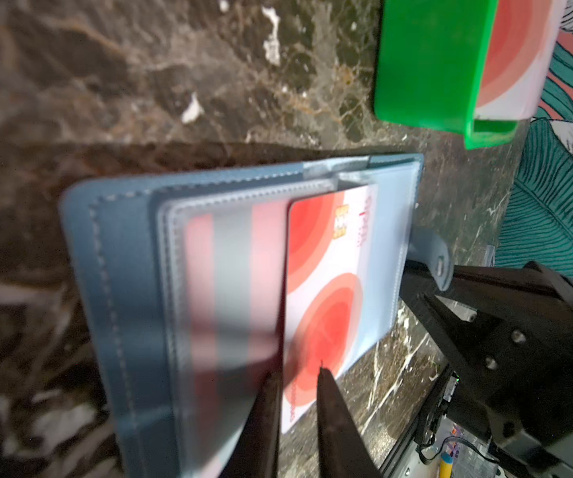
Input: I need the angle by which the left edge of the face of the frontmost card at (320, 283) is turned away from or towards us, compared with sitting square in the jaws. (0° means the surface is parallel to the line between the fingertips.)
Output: towards us by 44 degrees
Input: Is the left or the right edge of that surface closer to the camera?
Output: the left edge
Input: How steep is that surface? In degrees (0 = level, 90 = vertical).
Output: 1 degree
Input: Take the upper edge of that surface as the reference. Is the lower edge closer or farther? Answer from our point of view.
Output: farther
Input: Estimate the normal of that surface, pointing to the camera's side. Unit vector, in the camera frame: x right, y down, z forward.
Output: (0.67, 0.25, -0.70)
